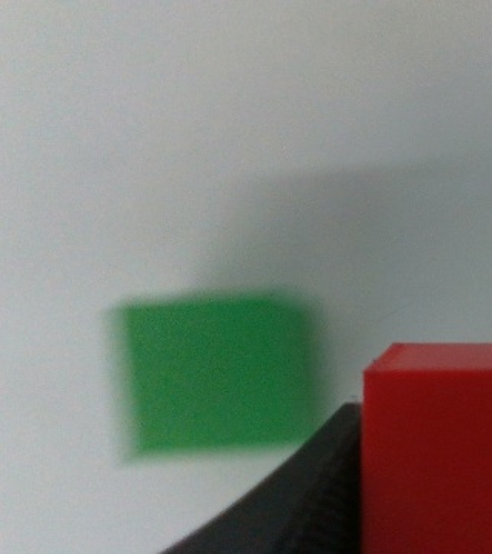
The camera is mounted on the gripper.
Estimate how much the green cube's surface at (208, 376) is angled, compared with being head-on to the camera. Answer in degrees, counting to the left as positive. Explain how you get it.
Normal (right, down, forward): (-0.23, -0.12, -0.97)
Result: 16

